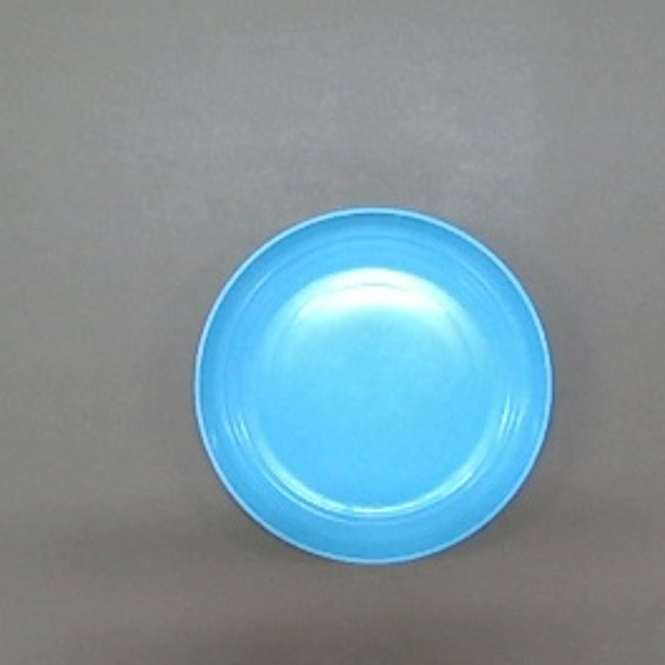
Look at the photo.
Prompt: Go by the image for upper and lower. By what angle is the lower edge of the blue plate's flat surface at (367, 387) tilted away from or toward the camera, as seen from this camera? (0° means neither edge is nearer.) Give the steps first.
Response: Normal (right, down, forward): x=-0.01, y=0.02, z=-1.00
Result: 4 deg away from the camera.

